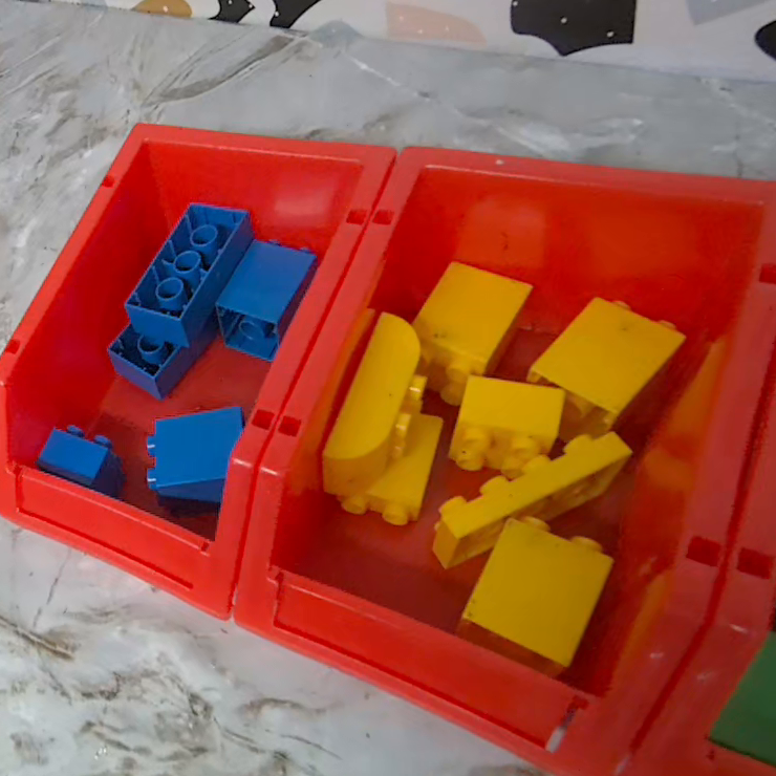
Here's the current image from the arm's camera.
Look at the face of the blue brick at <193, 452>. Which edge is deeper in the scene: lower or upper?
the upper edge

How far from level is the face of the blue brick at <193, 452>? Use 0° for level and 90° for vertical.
1 deg

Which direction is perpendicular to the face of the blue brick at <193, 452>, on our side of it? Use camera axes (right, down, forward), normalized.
(0.01, -0.52, -0.85)

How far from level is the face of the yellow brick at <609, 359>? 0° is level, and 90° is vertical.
1 deg

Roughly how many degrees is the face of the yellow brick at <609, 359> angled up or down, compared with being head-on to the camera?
34 deg up

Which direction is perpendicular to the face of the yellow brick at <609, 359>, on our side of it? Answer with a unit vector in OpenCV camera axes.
(0.01, -0.54, -0.84)

